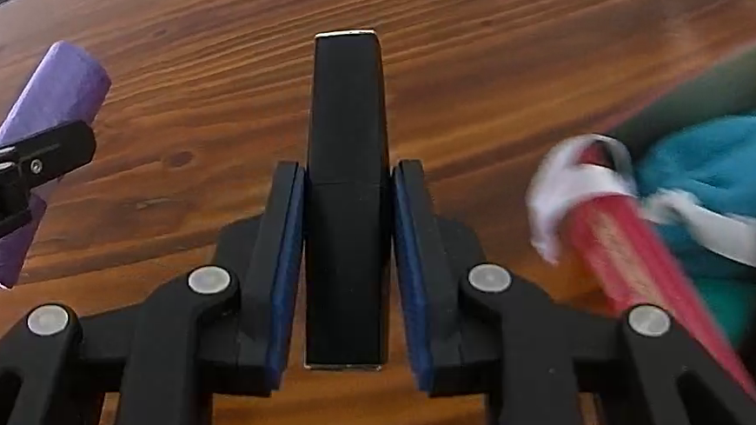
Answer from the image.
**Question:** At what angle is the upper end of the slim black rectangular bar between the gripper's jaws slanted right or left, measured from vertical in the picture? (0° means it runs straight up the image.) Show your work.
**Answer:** Ends: upper 348,31; lower 345,368
Result: 1 deg right

